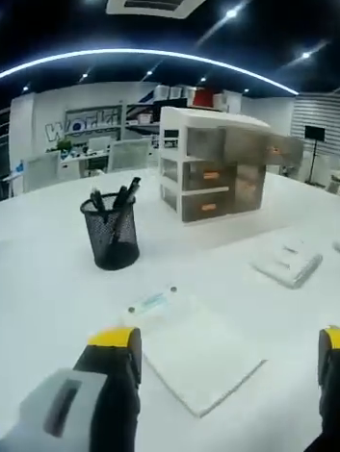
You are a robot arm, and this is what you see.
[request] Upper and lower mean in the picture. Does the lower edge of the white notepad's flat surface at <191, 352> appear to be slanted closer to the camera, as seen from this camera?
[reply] yes
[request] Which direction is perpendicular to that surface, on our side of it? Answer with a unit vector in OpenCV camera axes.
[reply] [-0.05, -0.89, -0.44]
